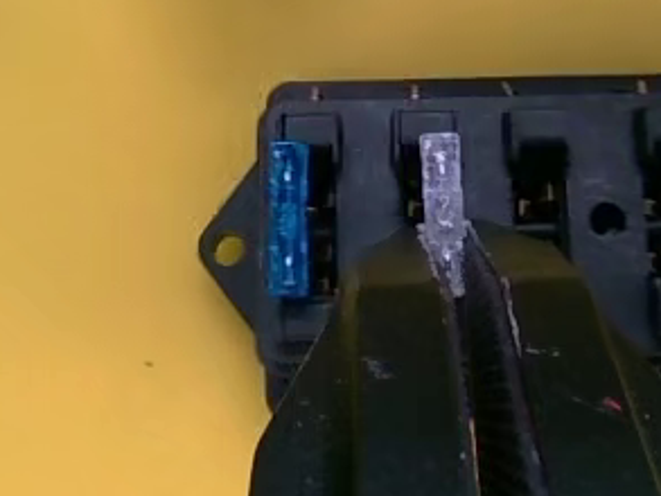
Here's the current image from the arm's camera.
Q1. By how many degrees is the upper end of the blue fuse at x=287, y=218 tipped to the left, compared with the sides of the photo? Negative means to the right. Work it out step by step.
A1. Ends: upper x=289, y=141; lower x=285, y=296
Result: -1

